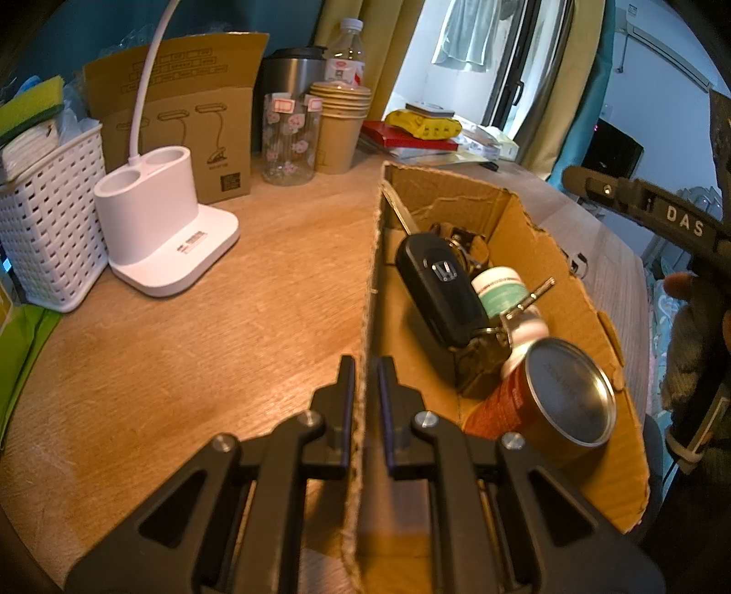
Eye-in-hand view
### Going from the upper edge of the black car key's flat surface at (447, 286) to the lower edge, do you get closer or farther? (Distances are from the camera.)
Closer

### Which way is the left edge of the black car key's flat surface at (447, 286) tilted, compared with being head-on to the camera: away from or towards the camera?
Towards

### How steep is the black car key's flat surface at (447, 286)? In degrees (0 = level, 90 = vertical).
17°

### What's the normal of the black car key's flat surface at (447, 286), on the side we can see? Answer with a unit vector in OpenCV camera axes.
x=0.31, y=-0.44, z=-0.84

